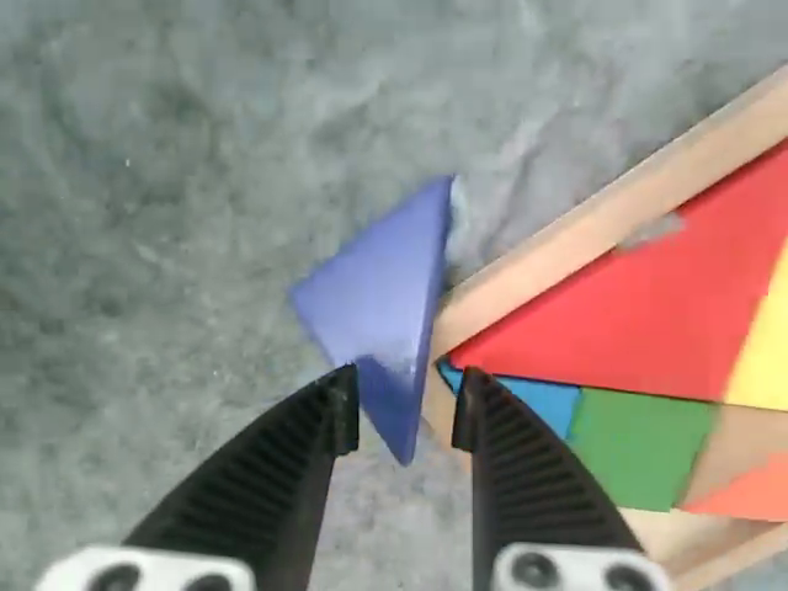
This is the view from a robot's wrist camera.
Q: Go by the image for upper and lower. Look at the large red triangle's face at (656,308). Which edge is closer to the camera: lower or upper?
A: upper
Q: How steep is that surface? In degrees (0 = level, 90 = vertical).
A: 1°
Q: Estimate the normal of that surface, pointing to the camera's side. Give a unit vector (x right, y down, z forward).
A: [0.00, 0.37, -0.93]
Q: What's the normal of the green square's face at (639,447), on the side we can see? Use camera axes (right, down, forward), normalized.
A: [0.02, 0.38, -0.92]
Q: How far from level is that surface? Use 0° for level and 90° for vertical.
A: 2°
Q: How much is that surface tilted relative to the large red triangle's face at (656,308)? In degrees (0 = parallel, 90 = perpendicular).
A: 1°
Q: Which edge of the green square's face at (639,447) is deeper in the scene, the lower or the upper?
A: lower
